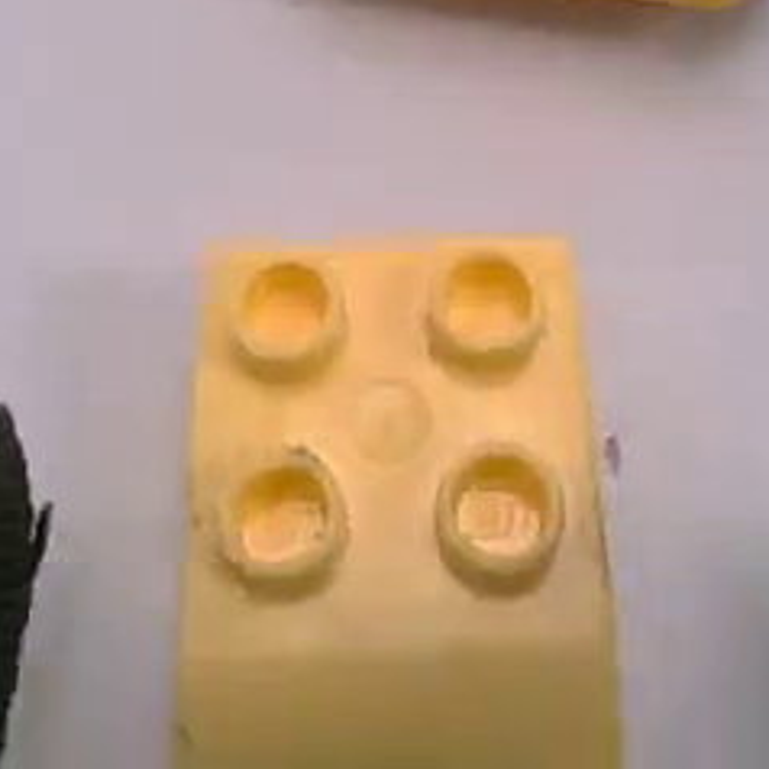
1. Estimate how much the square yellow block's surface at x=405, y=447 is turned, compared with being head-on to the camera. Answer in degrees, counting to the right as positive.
-2
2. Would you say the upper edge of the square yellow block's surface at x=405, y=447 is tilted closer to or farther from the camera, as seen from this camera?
farther from the camera
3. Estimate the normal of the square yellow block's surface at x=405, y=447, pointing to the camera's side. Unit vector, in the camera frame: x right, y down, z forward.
x=-0.05, y=-0.35, z=-0.93
